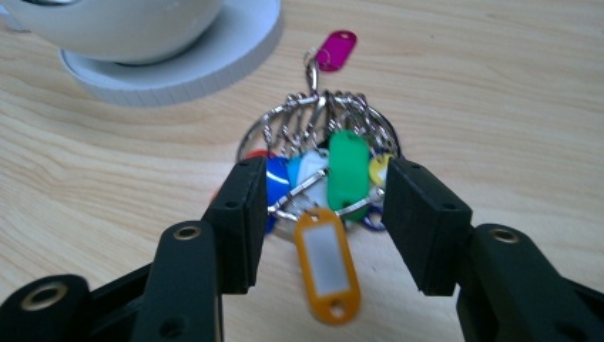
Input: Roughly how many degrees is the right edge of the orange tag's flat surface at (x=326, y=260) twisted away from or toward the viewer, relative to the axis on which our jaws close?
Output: 0 deg
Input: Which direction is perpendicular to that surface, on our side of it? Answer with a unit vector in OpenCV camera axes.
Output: (0.00, -0.25, -0.97)
